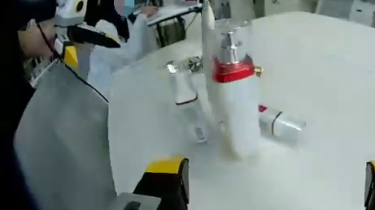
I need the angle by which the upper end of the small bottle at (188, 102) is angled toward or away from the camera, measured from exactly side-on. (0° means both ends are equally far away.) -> 36 degrees toward
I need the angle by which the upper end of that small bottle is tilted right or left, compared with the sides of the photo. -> 18 degrees left
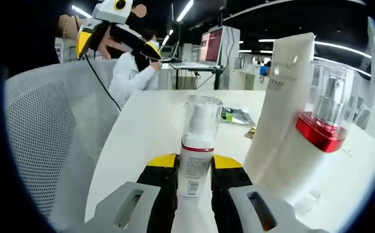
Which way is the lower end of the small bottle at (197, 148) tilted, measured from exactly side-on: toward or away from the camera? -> away
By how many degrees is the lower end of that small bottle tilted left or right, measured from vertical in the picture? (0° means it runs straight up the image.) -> 11 degrees left
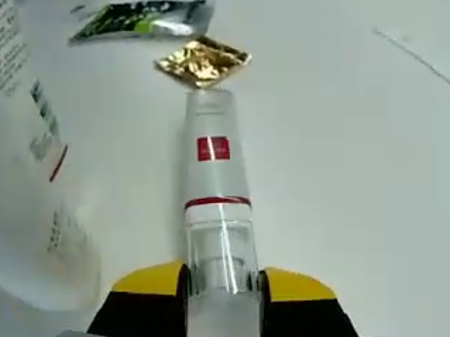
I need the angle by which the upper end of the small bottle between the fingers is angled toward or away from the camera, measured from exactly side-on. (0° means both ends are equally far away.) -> 41 degrees away
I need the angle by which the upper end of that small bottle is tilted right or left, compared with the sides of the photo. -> 4 degrees left
